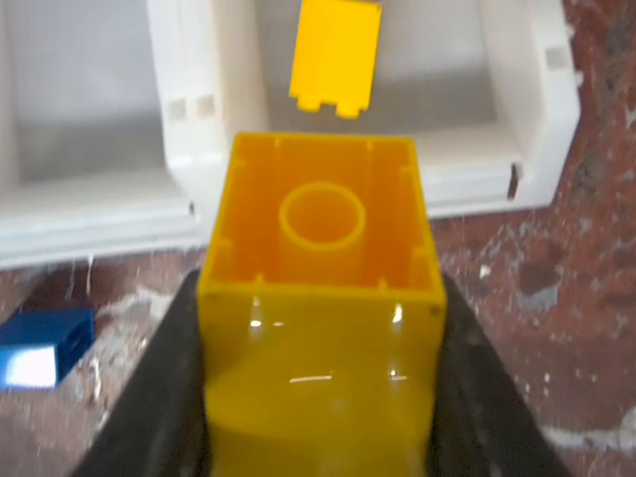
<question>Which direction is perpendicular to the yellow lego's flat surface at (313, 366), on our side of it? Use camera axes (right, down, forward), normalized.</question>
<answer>(-0.03, 0.56, -0.83)</answer>
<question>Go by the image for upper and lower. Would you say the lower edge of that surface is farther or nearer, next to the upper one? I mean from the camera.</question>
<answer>farther</answer>
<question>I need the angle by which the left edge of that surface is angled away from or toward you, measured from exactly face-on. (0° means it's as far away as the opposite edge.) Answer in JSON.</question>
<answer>{"direction": "away", "degrees": 3}</answer>
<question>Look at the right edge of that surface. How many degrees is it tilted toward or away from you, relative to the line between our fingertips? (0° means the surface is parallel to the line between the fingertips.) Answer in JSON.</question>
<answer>{"direction": "toward", "degrees": 3}</answer>
